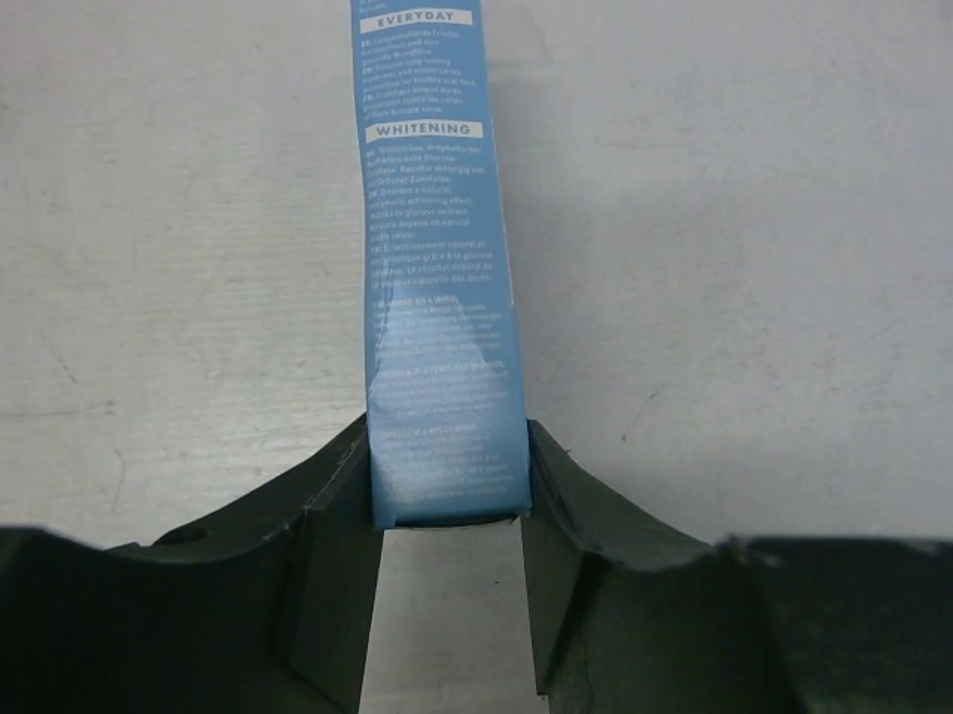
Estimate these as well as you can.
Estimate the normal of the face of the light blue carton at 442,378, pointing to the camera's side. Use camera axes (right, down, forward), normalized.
(0.06, -0.20, -0.98)
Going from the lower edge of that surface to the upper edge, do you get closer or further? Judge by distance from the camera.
Further
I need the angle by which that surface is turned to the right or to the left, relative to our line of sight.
0 degrees
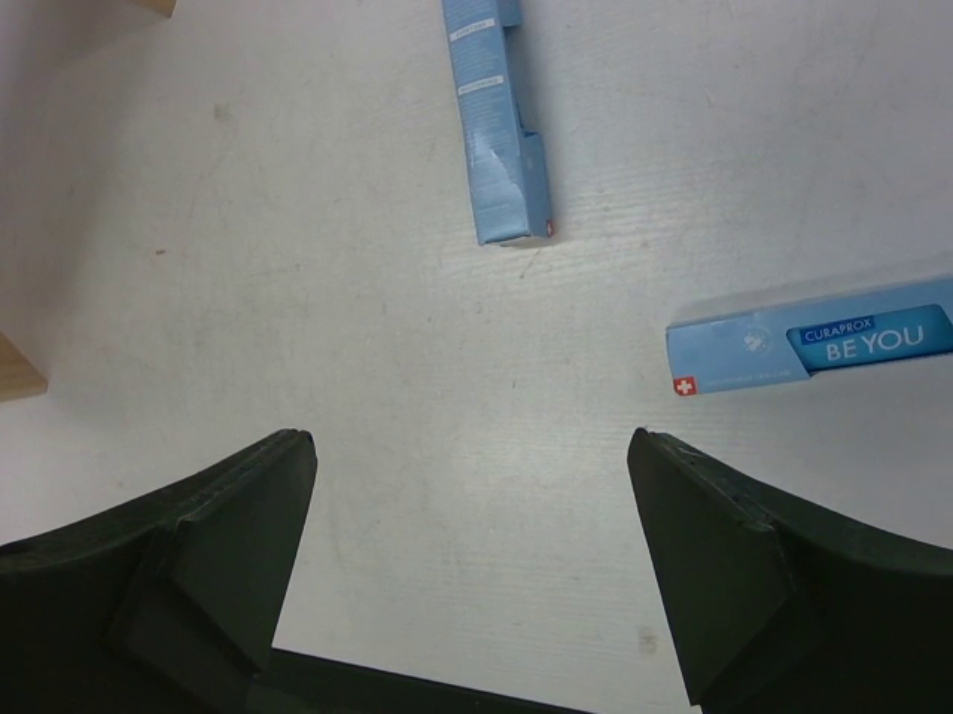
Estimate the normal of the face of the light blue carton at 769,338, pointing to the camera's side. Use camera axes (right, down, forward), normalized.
(-0.41, 0.14, -0.90)
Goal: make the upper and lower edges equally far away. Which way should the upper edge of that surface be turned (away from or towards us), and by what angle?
Turn it 6 degrees away from us
